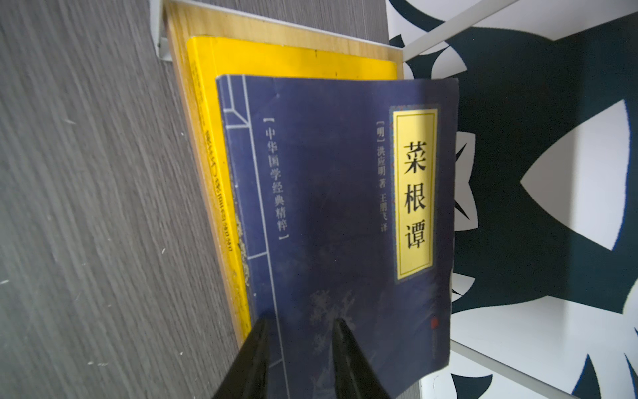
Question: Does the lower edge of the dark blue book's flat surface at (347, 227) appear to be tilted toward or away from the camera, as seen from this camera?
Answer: Away.

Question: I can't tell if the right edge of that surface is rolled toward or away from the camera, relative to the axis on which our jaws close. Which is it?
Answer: Away.

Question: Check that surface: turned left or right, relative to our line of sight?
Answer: Right.

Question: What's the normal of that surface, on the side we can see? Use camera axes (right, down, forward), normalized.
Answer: x=0.49, y=0.11, z=-0.87

